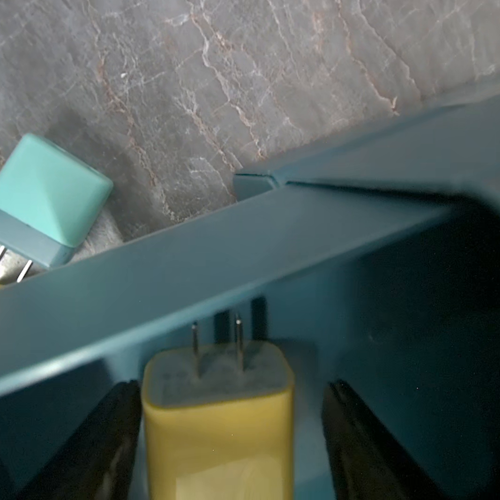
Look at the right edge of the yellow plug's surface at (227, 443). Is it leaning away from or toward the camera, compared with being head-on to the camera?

Away.

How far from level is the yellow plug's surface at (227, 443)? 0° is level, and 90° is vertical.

4°.

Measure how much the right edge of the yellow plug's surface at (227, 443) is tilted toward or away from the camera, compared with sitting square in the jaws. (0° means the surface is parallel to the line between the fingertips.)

Away by 9°.

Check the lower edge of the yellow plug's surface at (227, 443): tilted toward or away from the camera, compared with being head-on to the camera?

Away.

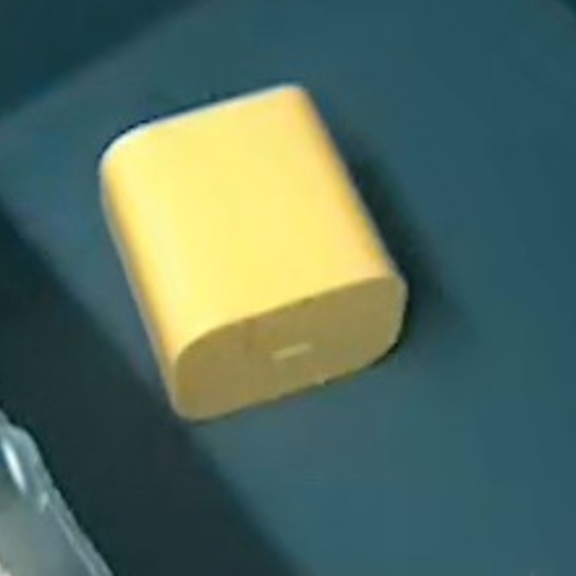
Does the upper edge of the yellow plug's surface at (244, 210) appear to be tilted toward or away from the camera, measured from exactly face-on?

Away.

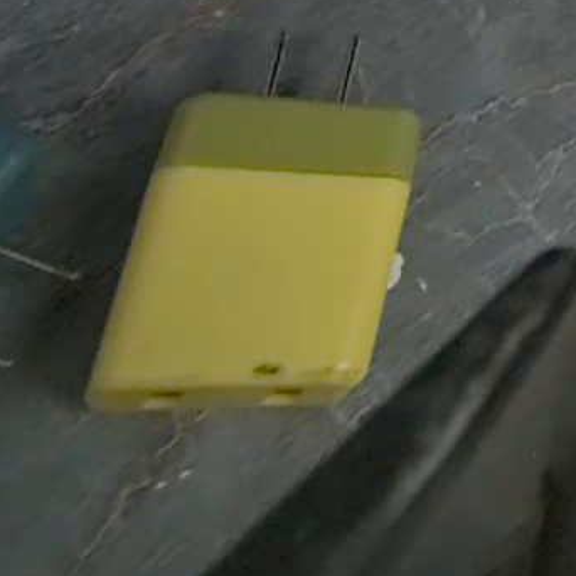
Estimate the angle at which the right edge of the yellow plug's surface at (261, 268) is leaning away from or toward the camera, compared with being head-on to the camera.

Away by 6°.

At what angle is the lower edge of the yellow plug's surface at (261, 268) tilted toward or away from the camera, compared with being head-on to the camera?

Toward by 9°.

